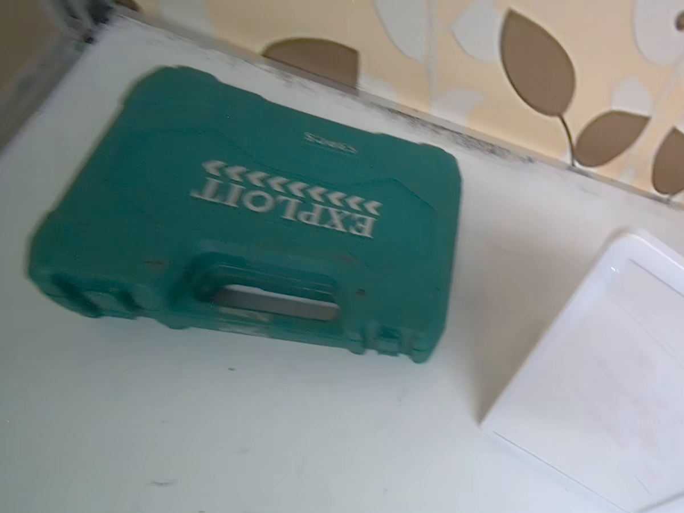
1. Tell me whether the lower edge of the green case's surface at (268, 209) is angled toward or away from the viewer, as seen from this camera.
Toward the viewer
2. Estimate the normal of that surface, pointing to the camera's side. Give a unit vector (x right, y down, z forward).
[-0.07, -0.55, -0.83]
